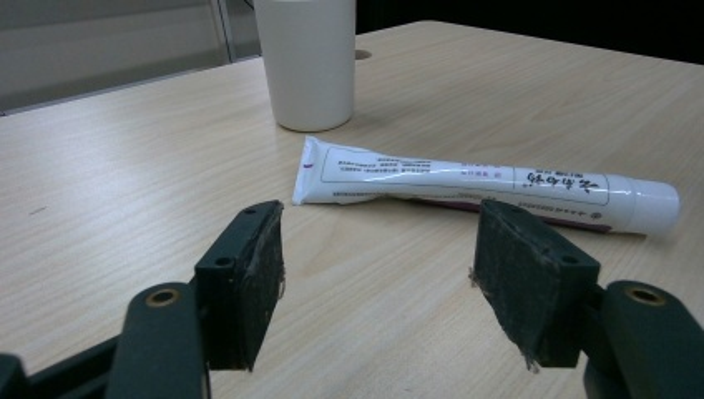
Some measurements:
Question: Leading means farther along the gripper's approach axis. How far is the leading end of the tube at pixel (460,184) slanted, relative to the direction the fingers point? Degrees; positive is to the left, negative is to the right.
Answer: 75

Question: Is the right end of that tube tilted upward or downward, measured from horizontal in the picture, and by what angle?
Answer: Downward by 6°.

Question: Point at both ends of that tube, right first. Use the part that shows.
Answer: (680,207) and (295,167)

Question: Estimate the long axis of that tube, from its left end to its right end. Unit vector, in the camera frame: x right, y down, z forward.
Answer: (0.96, 0.12, -0.24)

